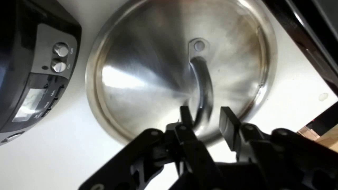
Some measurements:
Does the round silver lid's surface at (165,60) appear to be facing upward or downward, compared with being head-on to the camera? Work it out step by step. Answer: Normal (right, down, forward): [0.15, 0.44, -0.89]
Result: Downward.
